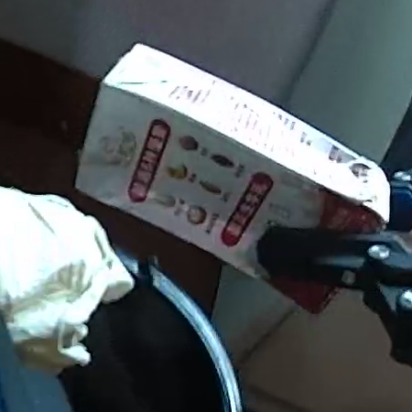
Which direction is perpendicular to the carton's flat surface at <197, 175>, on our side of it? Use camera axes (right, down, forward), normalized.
(-0.23, 0.61, -0.76)

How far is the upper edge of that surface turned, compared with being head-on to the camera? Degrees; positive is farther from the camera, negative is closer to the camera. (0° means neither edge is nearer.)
-36

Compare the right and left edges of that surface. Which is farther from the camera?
Left.

